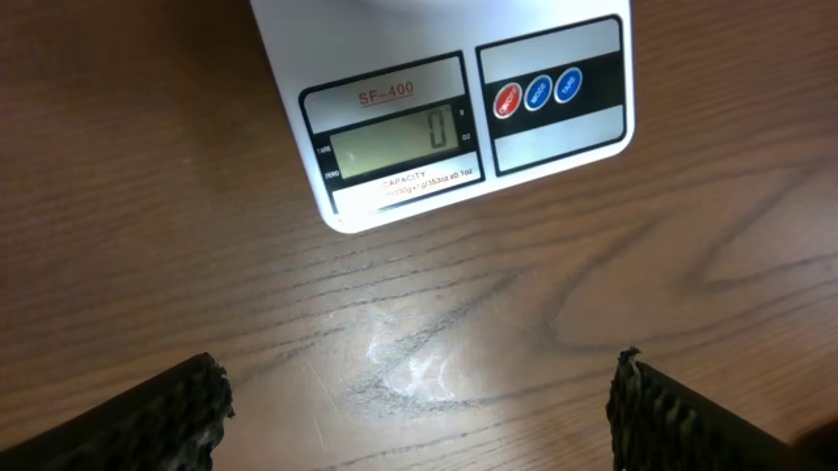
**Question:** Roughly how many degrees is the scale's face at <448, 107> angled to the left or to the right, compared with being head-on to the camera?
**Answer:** right by 17°

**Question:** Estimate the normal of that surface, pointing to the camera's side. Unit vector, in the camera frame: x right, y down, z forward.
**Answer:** [0.22, 0.31, -0.92]

